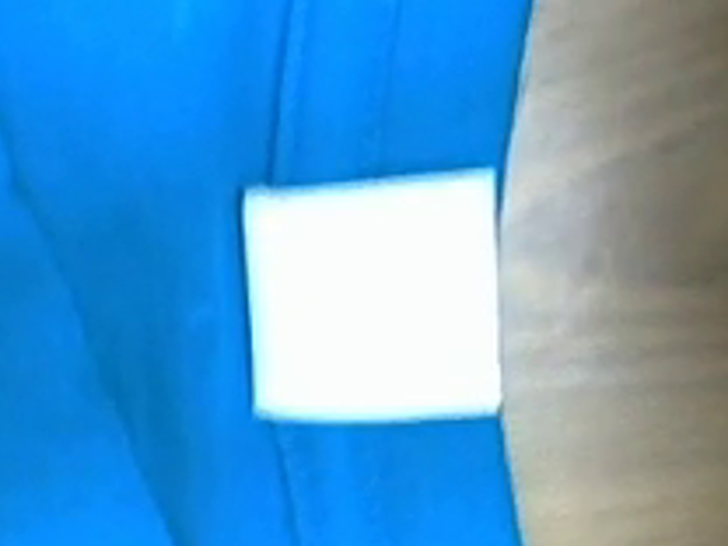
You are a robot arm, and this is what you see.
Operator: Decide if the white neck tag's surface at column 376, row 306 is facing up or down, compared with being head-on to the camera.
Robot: Down
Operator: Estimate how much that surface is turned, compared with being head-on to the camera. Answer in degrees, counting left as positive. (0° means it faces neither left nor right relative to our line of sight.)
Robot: -10
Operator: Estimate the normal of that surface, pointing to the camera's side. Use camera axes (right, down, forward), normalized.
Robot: x=0.15, y=0.25, z=-0.96
